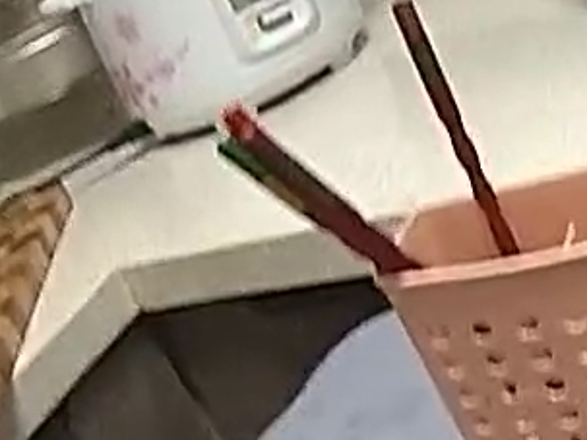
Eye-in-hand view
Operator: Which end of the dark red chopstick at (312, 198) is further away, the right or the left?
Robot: the right end
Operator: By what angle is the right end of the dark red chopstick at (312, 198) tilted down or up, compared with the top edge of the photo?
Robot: down by 39°
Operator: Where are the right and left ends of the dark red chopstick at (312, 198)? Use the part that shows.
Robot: (409, 276) and (216, 120)
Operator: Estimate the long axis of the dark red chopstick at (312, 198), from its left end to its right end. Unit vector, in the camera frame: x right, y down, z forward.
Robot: x=0.75, y=0.59, z=0.29
